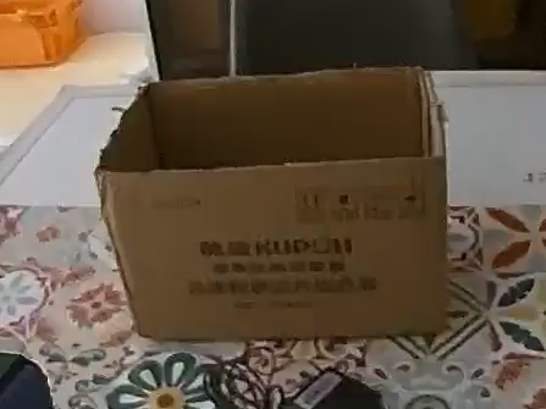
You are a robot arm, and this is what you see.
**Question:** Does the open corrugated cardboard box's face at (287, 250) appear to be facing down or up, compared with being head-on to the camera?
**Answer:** Down

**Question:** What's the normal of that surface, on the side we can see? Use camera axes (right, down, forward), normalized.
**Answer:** [-0.12, 0.56, -0.82]

